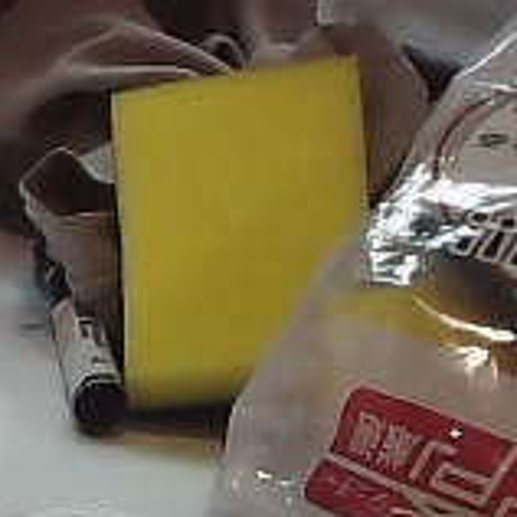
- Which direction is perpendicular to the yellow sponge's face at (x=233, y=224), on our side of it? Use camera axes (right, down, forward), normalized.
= x=-0.01, y=-0.46, z=-0.89
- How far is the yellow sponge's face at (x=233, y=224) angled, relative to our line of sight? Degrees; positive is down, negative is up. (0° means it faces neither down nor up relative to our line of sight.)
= -29
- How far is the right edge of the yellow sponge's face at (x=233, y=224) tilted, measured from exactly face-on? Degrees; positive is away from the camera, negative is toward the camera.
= -1
